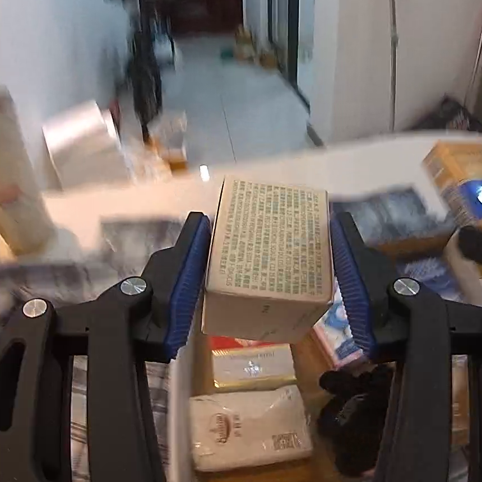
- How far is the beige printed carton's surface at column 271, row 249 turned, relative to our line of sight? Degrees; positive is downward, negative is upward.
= -30
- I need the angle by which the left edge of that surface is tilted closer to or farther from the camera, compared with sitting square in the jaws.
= Closer by 8 degrees.
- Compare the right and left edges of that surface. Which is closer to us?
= Left.
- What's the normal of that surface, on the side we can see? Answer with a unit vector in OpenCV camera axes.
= [0.09, -0.52, -0.85]
